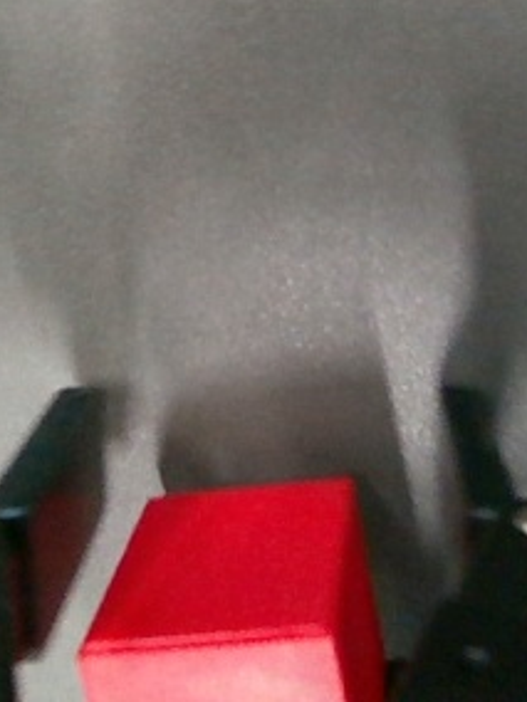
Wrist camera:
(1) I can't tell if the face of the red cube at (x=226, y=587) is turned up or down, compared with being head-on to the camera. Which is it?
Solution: up
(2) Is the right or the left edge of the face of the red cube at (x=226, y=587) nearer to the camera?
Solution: right
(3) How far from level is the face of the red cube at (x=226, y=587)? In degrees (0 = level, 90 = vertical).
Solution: 87°
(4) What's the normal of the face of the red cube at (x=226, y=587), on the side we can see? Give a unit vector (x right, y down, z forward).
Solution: x=-0.15, y=-0.90, z=-0.41
